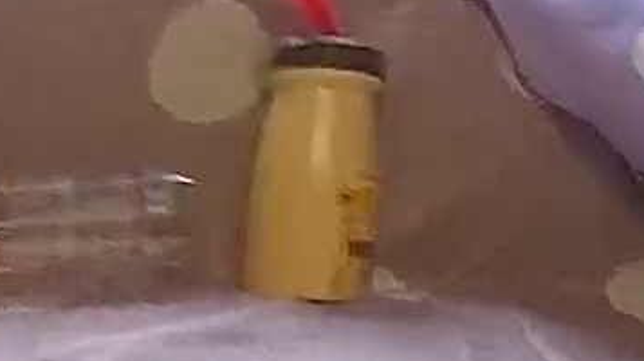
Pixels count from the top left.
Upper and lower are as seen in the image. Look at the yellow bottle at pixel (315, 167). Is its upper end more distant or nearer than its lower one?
More distant.

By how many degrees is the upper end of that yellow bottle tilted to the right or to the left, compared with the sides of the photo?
5 deg to the right.

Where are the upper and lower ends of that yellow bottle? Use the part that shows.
(327, 36) and (306, 300)

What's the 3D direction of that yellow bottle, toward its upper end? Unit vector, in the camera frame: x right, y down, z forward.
x=0.06, y=-0.98, z=0.19

